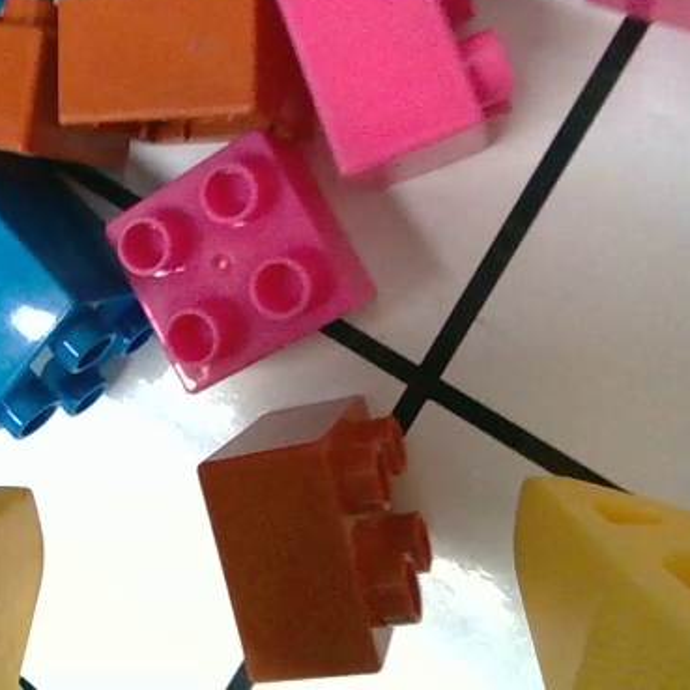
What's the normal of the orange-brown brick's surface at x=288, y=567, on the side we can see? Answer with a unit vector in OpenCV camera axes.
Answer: (-0.17, 0.14, -0.97)
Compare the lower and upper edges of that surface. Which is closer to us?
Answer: Upper
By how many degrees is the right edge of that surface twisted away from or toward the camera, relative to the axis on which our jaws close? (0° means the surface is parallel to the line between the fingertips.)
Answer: Toward by 16°
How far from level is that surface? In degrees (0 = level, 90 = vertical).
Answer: 2°
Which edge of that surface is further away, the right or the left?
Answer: Left
